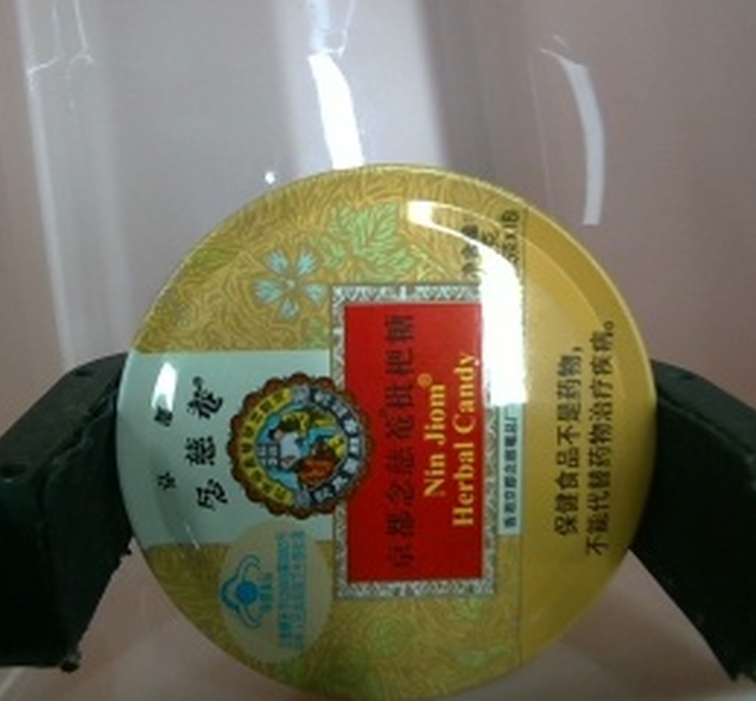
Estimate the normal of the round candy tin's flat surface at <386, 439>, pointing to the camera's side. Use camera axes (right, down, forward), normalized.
x=0.11, y=0.07, z=-0.99

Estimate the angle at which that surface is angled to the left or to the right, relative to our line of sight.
to the right by 7 degrees

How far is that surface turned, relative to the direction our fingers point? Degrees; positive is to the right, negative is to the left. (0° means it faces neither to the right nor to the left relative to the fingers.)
1

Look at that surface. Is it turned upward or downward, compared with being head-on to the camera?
downward

